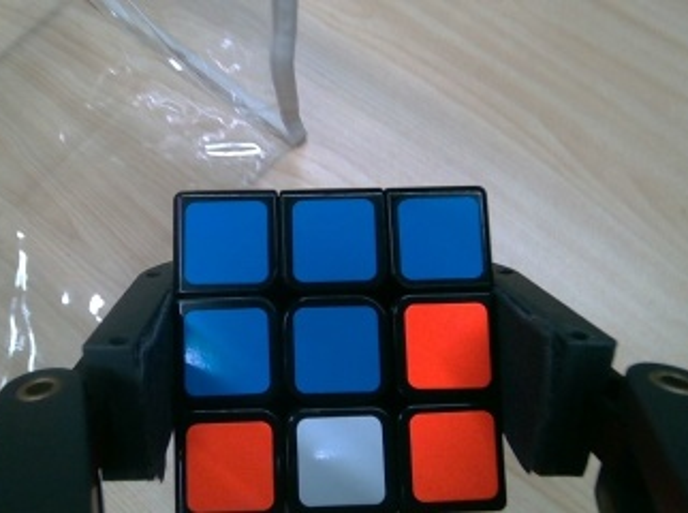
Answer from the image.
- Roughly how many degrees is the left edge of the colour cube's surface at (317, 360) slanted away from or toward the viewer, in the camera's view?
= 4° toward the viewer
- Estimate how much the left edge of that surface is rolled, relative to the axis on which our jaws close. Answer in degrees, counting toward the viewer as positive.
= 0
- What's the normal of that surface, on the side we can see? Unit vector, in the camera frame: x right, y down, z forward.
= x=0.13, y=-0.15, z=-0.98
